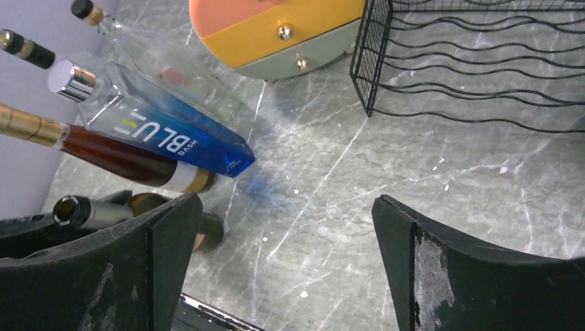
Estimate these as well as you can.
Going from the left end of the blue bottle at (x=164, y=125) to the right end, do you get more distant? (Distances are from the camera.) yep
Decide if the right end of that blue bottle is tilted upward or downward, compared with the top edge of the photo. downward
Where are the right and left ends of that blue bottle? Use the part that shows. (x=252, y=164) and (x=48, y=74)
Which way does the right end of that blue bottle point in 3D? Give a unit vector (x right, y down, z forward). [0.40, 0.22, 0.89]
